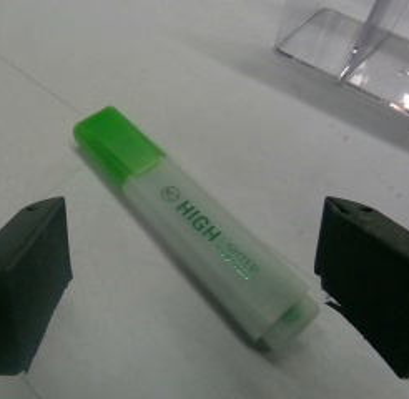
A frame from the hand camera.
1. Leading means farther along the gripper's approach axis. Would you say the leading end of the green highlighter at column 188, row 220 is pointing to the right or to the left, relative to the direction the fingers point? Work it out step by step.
Ends: upper column 86, row 114; lower column 298, row 334
Axis, lower to upper (right, down, forward): (-0.67, -0.66, 0.35)
Fingers: (-0.12, -0.31, 0.94)
Result: left
